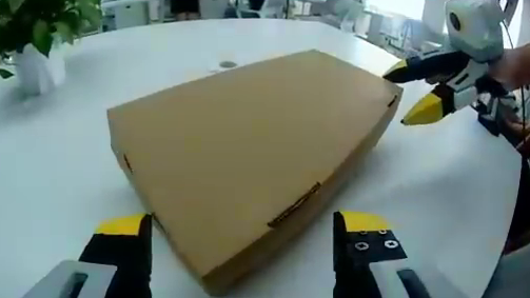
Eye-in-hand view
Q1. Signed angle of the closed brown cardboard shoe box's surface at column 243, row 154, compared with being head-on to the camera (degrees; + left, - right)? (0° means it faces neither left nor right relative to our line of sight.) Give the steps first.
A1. Normal (right, down, forward): [0.12, -0.72, -0.68]
Result: -5

